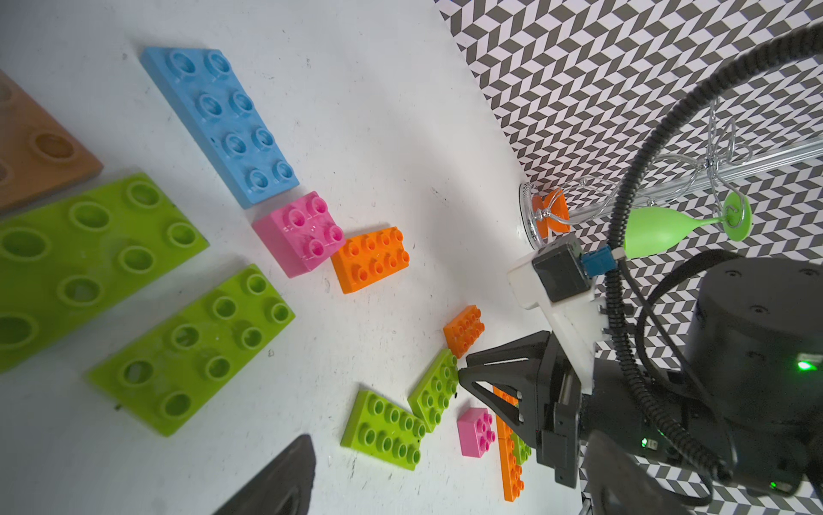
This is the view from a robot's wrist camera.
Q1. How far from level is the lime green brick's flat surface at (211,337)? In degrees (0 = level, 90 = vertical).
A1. 6 degrees

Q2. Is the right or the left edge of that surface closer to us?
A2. Left

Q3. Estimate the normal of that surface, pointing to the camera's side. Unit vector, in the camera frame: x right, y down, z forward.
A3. x=0.73, y=-0.27, z=-0.63

